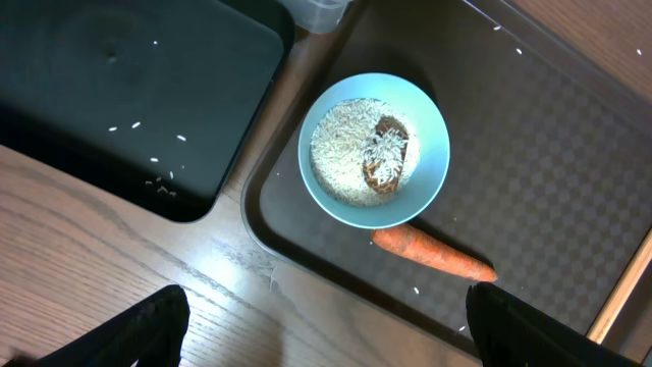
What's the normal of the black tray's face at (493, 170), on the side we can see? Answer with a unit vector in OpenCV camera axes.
x=0.10, y=0.07, z=-0.99
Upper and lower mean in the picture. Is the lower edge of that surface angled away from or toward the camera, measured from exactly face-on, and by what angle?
Away from the camera by 3°.
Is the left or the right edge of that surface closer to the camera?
The left edge.
